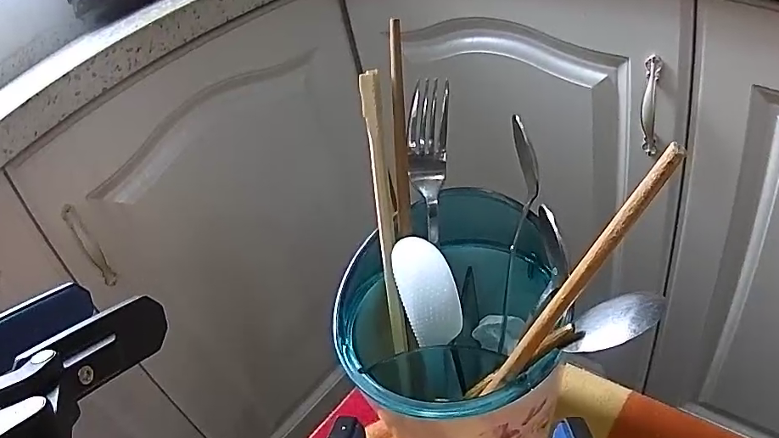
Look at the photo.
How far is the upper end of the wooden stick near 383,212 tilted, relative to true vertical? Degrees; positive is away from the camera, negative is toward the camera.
27

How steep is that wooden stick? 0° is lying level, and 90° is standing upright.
61 degrees

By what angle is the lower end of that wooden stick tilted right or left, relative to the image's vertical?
Right by 6 degrees

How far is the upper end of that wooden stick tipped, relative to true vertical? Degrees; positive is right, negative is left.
11

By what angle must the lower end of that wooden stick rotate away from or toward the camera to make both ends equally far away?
Turn it toward the camera by 6 degrees

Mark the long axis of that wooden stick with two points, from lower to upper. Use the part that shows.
399,354 and 369,70

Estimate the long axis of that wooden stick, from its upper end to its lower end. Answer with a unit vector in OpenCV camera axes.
(0.11, 0.99, 0.12)

